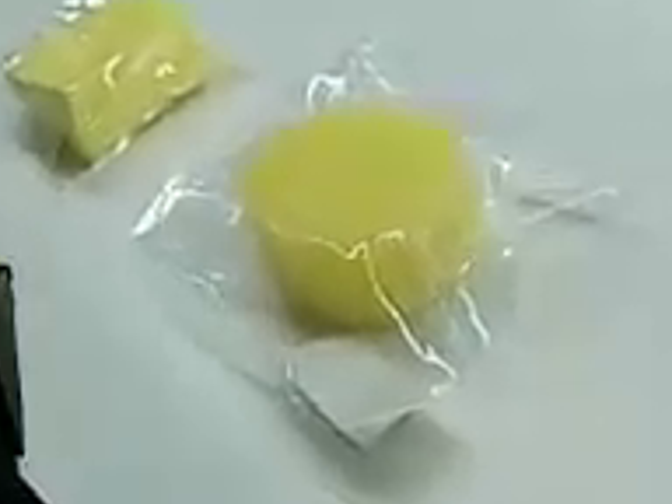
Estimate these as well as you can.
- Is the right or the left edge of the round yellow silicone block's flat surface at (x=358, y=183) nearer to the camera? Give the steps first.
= Normal (right, down, forward): (-0.29, -0.63, -0.72)
Result: the right edge
